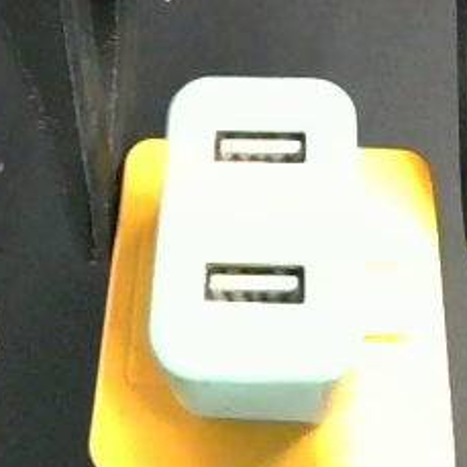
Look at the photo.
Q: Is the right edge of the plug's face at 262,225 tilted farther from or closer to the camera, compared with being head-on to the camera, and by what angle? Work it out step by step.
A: Normal (right, down, forward): x=-0.06, y=-0.23, z=-0.97
Result: 2 degrees closer
